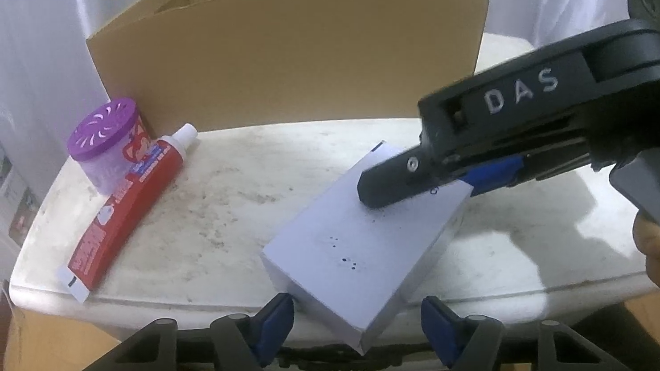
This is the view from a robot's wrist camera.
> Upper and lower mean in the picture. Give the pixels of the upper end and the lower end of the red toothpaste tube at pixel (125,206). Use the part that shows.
(192,125) and (70,294)
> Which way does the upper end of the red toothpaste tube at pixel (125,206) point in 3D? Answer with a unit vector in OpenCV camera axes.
(0.47, -0.74, 0.48)
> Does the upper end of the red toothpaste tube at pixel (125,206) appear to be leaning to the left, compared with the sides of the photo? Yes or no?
no
